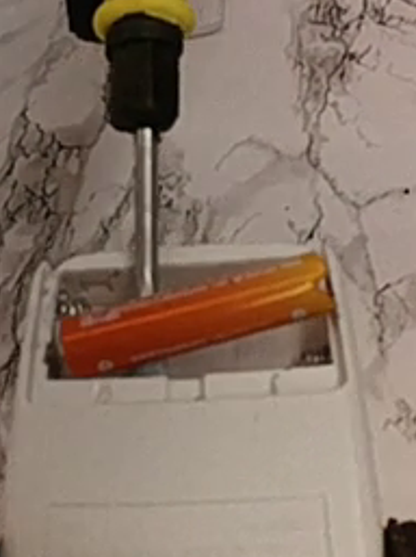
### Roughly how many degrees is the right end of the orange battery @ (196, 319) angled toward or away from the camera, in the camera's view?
3° away

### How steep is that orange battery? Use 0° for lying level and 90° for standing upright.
7°

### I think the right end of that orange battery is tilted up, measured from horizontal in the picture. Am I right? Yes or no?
yes

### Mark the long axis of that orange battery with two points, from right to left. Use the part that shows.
(330, 281) and (62, 354)

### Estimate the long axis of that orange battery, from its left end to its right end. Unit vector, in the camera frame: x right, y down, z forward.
x=0.96, y=-0.26, z=0.07

